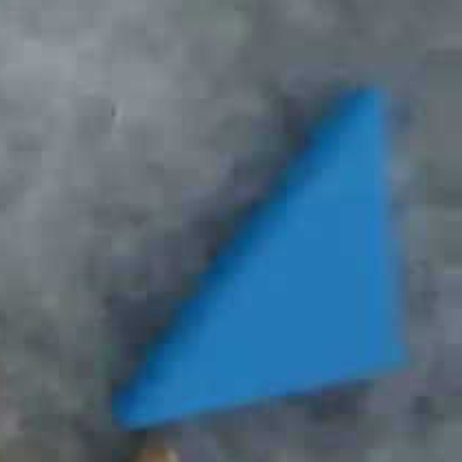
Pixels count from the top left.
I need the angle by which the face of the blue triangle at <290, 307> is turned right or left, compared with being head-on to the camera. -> Right by 27 degrees.
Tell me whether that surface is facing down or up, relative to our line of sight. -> Down.
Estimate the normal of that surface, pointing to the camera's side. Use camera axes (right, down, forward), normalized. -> x=0.40, y=0.14, z=-0.91
